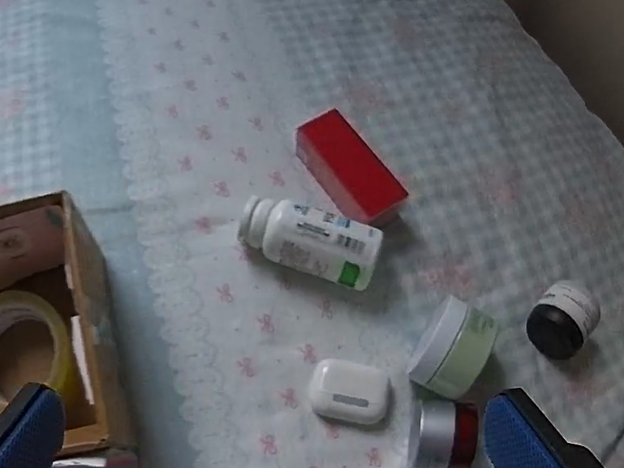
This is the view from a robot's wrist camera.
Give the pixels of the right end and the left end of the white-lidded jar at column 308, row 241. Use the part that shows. column 375, row 267 and column 241, row 214
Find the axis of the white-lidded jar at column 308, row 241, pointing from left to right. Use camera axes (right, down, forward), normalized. (0.93, 0.36, -0.11)
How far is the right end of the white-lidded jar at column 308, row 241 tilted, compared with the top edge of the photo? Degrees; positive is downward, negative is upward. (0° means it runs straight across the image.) 22
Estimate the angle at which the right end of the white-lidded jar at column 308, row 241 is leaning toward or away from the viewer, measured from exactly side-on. toward the viewer by 6°
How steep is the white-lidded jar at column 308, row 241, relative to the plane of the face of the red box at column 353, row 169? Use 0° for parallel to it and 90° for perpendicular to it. 0°
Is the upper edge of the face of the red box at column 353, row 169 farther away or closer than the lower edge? farther away
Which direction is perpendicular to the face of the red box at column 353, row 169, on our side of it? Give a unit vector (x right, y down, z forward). (0.04, -0.38, -0.92)
